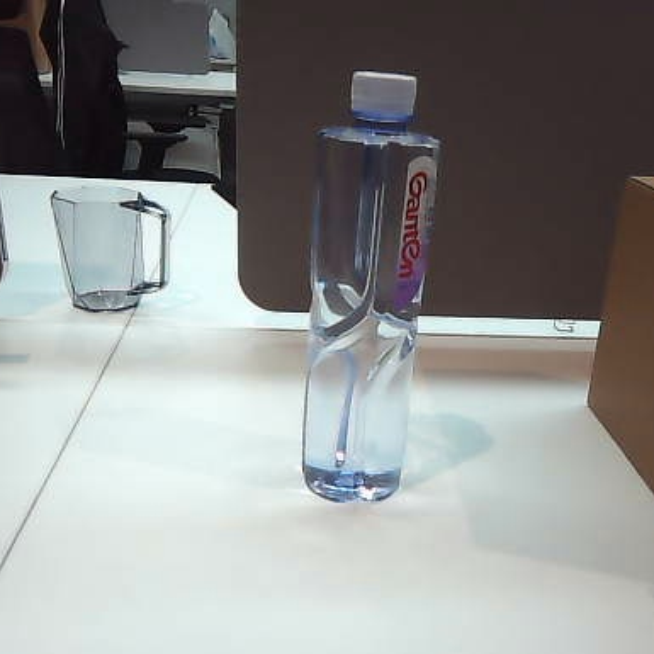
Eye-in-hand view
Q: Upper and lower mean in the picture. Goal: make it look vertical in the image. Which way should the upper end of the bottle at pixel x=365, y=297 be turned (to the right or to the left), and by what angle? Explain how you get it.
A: Ends: upper x=377, y=73; lower x=354, y=503
Result: Turn it 3° to the left
